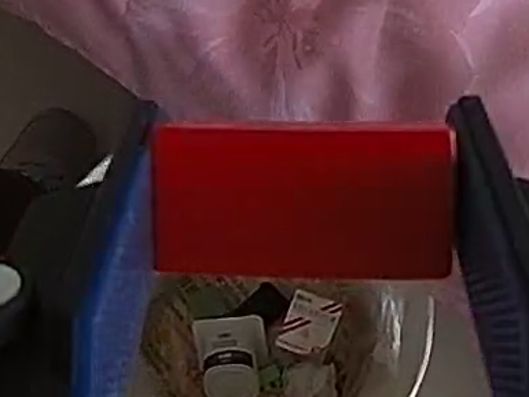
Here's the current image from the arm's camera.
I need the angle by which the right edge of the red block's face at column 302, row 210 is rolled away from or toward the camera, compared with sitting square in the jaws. 1 deg toward
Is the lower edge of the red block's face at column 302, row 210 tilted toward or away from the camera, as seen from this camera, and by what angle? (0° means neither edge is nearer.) 15 deg away
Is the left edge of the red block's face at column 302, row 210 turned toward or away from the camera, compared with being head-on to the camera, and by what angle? 1 deg away
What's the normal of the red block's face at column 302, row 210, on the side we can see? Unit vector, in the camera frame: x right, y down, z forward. x=-0.06, y=0.24, z=-0.97
